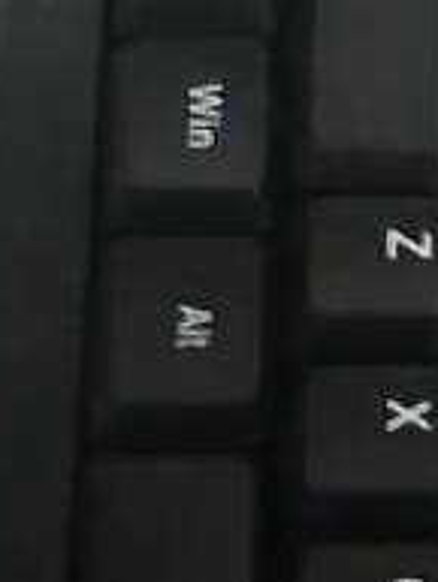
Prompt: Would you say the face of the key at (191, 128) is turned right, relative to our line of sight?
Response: no

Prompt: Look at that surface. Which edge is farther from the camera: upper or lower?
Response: upper

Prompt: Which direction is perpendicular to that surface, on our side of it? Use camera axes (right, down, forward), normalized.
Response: x=-0.24, y=-0.51, z=-0.83

